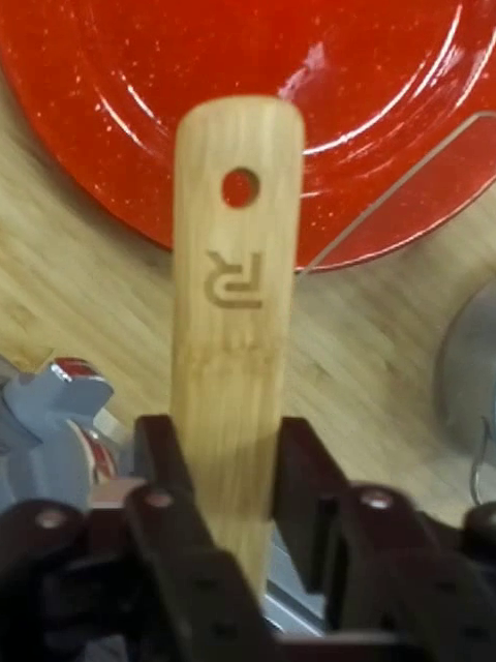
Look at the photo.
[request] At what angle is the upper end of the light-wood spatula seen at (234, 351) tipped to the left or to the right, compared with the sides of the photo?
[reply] 3 deg right
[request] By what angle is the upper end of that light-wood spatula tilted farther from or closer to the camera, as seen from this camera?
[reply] 17 deg closer
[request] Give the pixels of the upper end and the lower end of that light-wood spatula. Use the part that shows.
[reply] (246, 95) and (222, 600)
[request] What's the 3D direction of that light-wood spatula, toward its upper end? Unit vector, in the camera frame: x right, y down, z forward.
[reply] x=0.04, y=-0.97, z=-0.24
